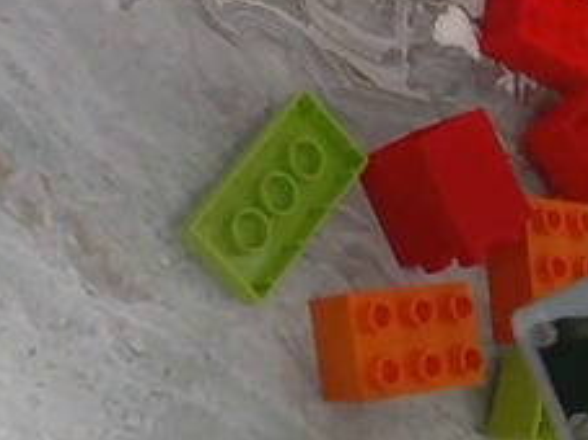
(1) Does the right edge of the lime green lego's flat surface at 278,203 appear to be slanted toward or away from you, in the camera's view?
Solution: Away
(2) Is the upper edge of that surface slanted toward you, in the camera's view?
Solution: No
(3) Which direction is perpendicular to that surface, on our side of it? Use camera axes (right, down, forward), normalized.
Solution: (0.56, -0.18, -0.81)
